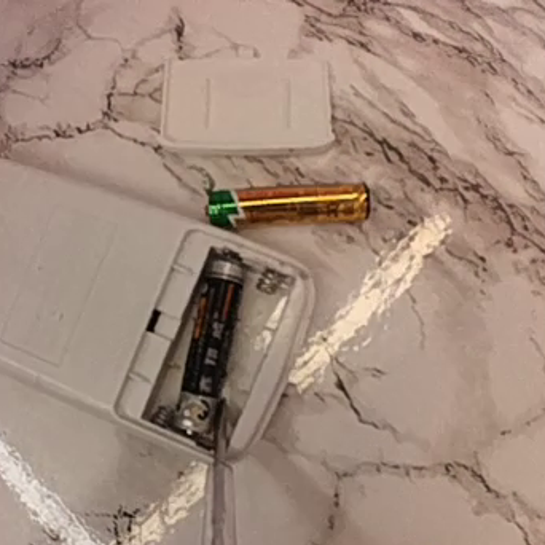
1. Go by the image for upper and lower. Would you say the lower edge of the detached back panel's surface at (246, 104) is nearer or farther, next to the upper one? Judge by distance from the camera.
nearer
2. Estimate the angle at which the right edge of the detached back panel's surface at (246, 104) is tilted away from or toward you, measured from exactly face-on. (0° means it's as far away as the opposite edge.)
toward by 3°
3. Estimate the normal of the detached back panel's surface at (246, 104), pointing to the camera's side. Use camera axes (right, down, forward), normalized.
x=0.00, y=-0.27, z=-0.96
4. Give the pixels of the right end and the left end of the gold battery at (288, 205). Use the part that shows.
(370, 202) and (206, 210)
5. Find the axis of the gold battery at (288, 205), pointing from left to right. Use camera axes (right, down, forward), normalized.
x=0.99, y=-0.07, z=0.09
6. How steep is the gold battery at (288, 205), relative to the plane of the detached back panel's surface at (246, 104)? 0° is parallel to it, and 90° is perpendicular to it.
4°
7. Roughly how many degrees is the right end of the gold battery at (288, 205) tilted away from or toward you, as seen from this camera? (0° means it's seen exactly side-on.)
away by 7°
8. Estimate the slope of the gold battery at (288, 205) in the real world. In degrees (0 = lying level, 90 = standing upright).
3°
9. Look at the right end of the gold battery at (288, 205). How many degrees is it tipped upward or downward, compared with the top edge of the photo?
up by 3°
